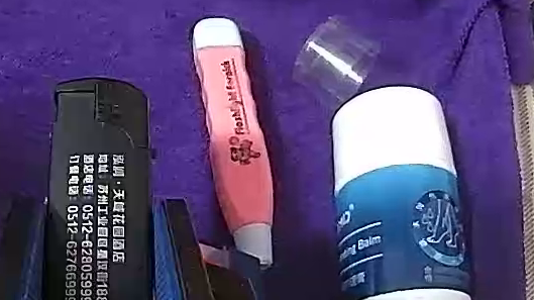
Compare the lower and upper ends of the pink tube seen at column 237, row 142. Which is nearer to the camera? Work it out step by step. Ends: upper column 211, row 18; lower column 259, row 267
Axis, lower to upper (right, down, forward): x=-0.19, y=-0.86, z=0.47
Result: Lower.
